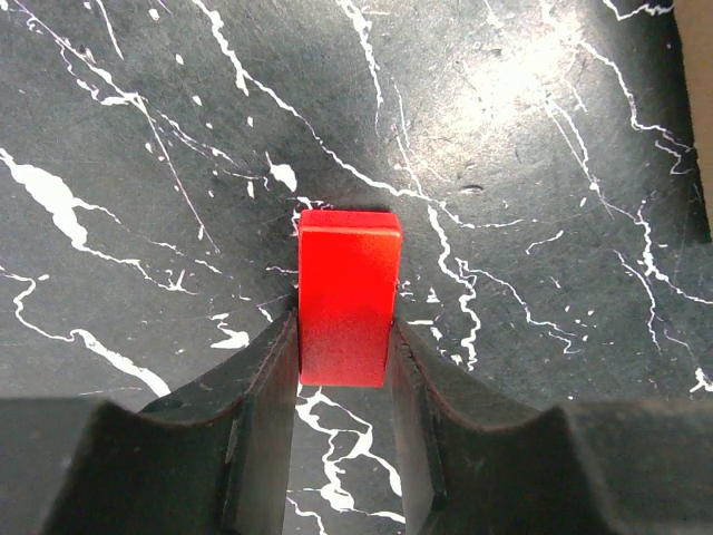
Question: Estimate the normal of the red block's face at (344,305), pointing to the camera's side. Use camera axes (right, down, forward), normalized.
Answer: x=0.03, y=0.49, z=-0.87

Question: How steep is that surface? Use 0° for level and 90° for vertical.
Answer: 3°

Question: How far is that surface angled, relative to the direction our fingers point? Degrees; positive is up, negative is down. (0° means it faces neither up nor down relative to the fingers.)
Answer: 20

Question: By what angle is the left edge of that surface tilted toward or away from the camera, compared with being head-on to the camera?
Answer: 1° toward

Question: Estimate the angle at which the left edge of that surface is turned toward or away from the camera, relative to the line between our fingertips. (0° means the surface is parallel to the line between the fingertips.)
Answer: 2° toward

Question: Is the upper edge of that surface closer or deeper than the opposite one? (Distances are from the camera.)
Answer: Closer

